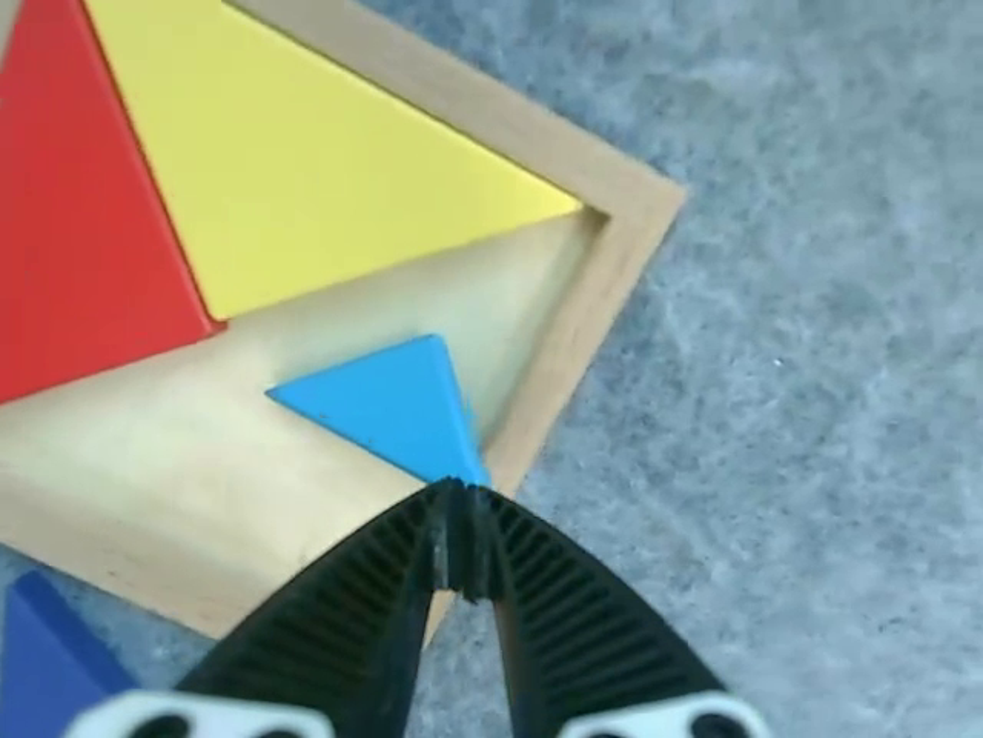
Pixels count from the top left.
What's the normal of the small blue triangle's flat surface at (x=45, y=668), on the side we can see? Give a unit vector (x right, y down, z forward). (-0.01, 0.21, -0.98)
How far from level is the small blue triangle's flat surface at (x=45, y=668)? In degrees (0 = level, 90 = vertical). 1°
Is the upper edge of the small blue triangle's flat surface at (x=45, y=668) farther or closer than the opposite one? Closer
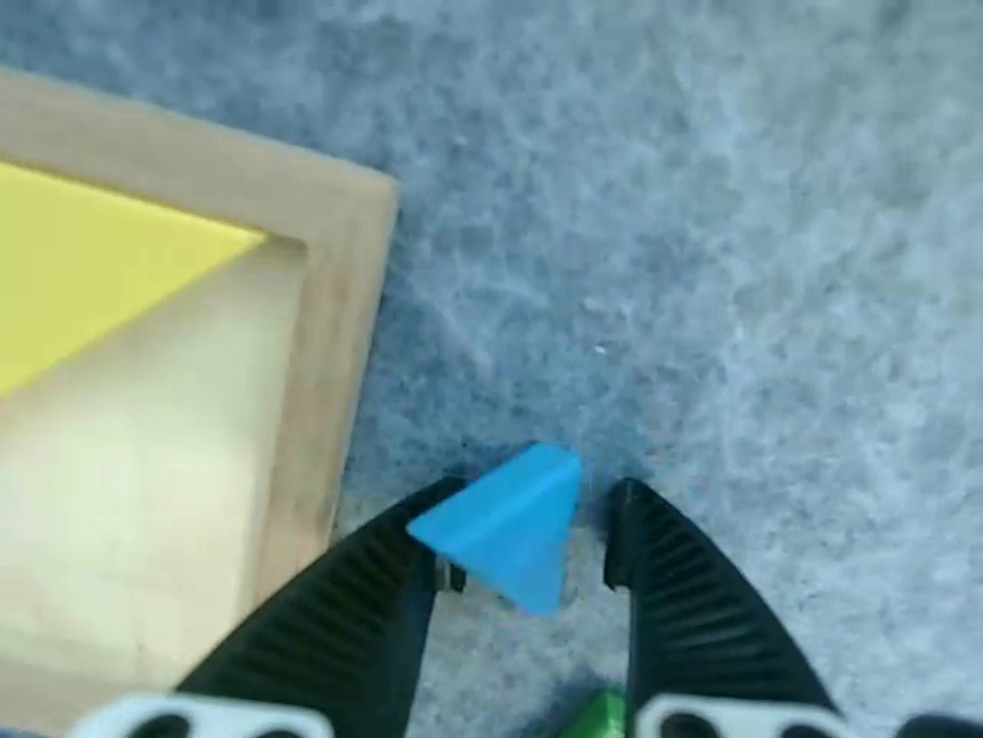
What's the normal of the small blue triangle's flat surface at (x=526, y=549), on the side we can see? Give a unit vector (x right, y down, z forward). (0.59, 0.36, -0.72)
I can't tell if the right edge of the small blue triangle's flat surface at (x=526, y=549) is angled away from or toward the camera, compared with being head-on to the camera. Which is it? Away
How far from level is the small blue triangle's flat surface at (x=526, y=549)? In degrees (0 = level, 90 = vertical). 38°
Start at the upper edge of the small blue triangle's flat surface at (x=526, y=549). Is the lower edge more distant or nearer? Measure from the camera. More distant
